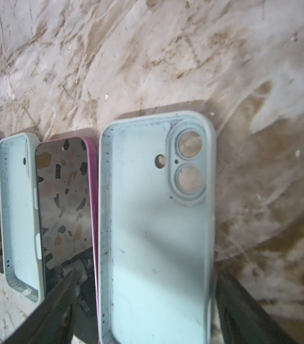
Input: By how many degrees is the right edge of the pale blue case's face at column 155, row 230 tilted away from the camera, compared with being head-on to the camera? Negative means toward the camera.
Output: -31
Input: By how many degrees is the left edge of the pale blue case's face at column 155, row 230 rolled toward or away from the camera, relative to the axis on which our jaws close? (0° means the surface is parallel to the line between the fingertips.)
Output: away by 32°
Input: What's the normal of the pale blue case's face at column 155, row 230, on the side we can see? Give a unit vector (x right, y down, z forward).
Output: [-0.51, 0.03, -0.86]
